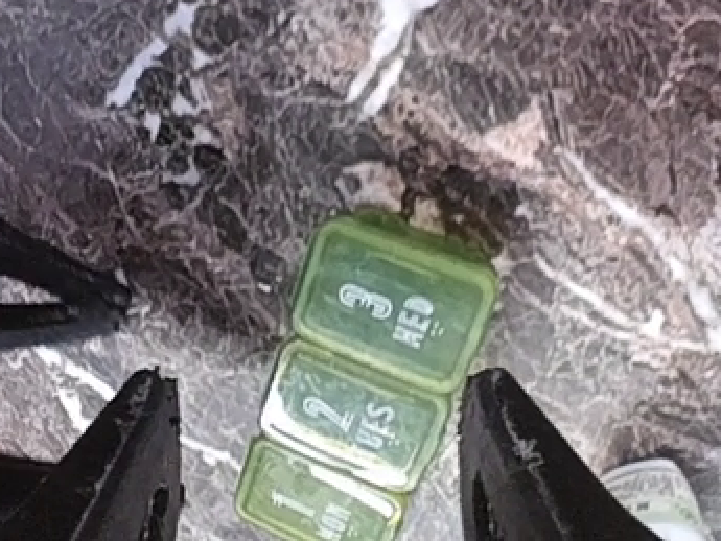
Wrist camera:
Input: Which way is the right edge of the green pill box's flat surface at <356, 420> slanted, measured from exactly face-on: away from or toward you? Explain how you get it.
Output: Normal (right, down, forward): [-0.30, 0.29, -0.91]
Result: Toward
